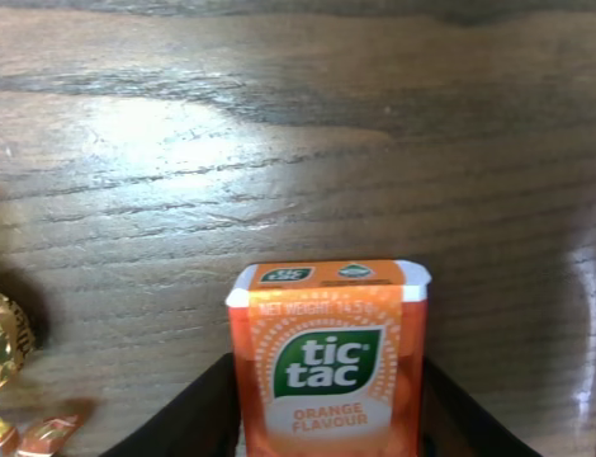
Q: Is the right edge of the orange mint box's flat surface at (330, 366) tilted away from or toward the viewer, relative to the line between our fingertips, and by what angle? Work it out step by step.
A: Normal (right, down, forward): (-0.04, 0.21, -0.98)
Line between the fingertips: (0.99, 0.01, -0.11)
Result: away from the viewer by 4 degrees
